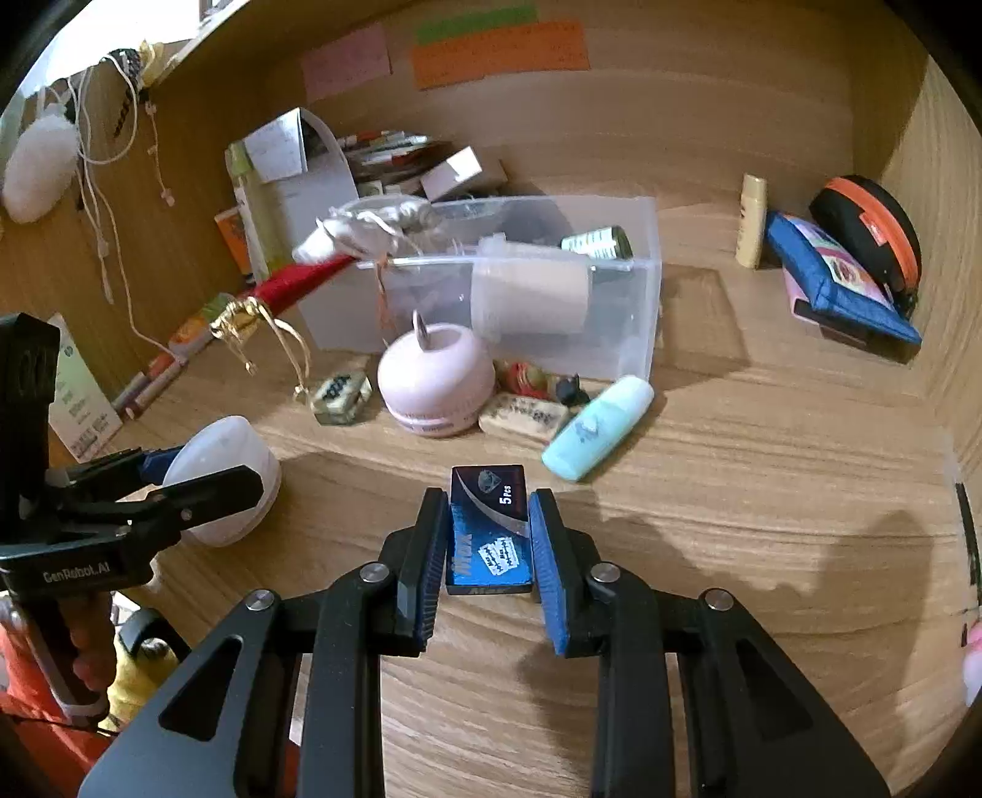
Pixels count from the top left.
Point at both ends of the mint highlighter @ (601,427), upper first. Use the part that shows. (646,378) and (554,475)
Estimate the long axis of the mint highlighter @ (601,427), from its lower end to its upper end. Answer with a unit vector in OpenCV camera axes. (0.71, -0.55, 0.43)
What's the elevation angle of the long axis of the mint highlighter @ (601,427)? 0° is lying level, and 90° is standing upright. 2°
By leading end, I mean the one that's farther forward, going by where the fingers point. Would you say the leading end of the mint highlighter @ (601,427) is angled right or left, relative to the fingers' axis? right
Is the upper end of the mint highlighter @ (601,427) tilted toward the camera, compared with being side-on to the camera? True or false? false
